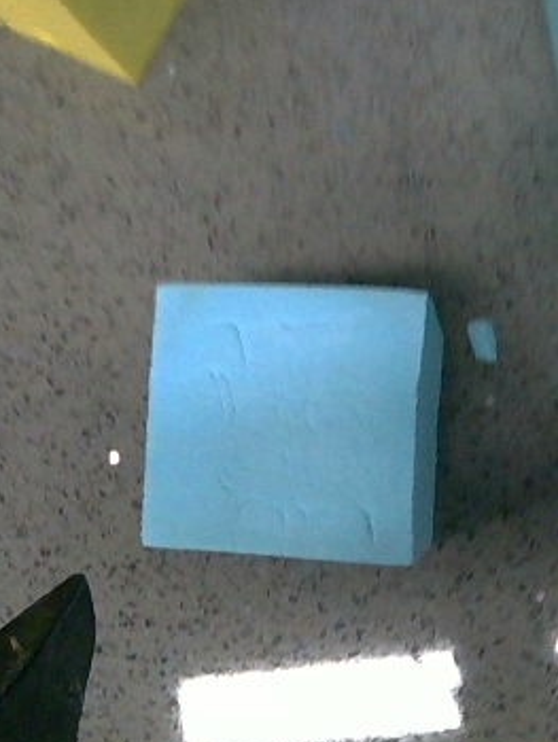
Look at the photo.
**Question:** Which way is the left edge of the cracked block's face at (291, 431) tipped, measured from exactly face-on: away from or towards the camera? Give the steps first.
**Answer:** Normal (right, down, forward): x=-0.26, y=-0.14, z=-0.96
Result: Away.

